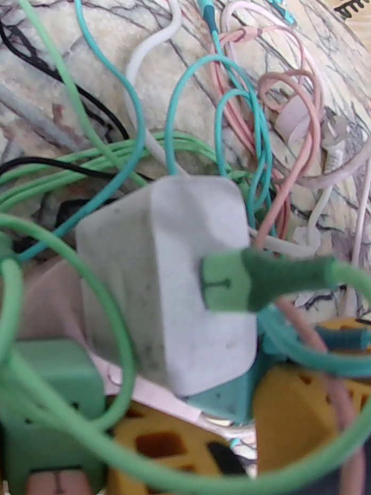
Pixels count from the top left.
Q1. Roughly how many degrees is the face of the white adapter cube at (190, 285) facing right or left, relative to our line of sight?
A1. Right by 33 degrees.

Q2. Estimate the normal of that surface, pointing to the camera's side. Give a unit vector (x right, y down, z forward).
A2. x=0.53, y=-0.07, z=-0.84

